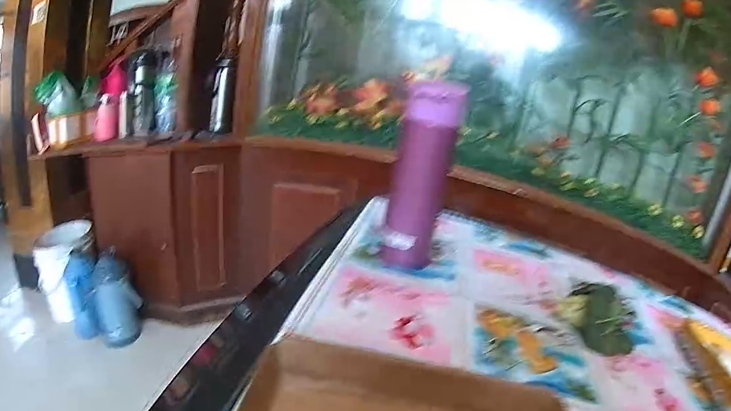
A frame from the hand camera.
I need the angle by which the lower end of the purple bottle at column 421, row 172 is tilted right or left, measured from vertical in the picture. Left by 12 degrees.
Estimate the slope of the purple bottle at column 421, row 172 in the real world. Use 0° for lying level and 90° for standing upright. 89 degrees.
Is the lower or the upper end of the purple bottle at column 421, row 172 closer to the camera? Upper.
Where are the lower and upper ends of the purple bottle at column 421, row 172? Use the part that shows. column 400, row 267 and column 442, row 79
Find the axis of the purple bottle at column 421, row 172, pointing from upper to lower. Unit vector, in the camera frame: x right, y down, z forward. x=-0.15, y=0.95, z=0.29
